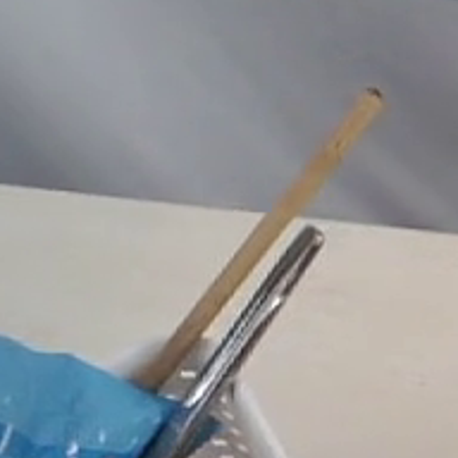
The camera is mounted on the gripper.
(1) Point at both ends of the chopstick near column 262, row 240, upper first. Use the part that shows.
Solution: column 379, row 92 and column 144, row 388
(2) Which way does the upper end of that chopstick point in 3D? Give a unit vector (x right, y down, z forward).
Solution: (0.58, -0.75, -0.31)
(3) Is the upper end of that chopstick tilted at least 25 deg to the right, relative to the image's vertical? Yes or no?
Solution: Yes
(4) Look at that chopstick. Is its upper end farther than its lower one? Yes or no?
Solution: No
